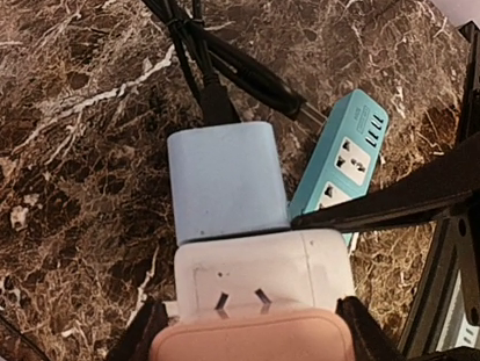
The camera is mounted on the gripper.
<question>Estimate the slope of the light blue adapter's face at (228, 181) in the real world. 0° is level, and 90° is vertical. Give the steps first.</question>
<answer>Normal (right, down, forward): (0.03, -0.27, -0.96)
Up: (0.43, -0.25, -0.87)
Result: 24 deg</answer>
